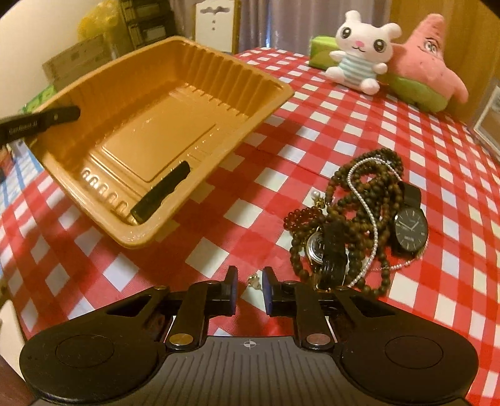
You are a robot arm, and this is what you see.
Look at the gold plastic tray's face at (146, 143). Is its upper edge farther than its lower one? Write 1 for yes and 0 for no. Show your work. Normal (right, down, forward): x=0.23, y=-0.49, z=-0.84
Result: 1
